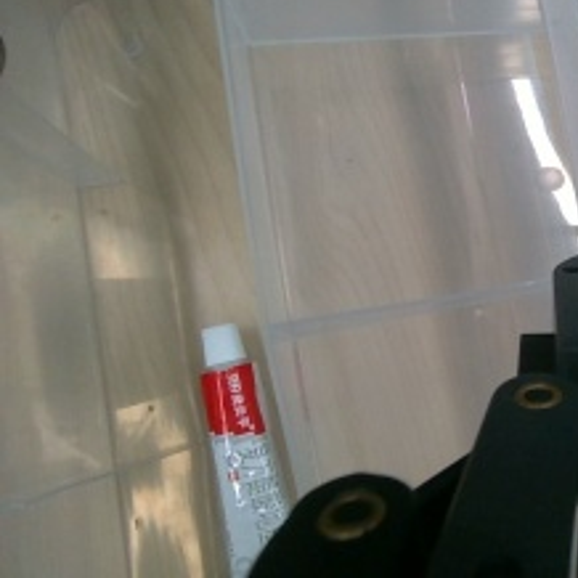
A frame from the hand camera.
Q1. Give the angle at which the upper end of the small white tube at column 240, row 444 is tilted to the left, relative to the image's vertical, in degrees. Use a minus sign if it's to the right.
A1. 11

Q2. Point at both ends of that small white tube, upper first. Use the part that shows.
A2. column 216, row 327 and column 265, row 568

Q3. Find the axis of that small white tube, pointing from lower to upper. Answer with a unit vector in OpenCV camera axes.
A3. x=-0.19, y=-0.98, z=0.11

